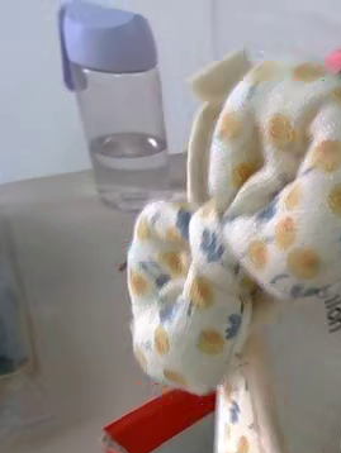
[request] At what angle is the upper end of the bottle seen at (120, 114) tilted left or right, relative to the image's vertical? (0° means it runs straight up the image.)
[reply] left by 12°
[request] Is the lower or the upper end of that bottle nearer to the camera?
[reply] upper
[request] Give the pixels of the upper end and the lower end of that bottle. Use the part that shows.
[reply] (96, 3) and (141, 210)
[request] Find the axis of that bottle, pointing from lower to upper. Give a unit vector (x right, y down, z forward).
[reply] [-0.10, -0.78, -0.62]
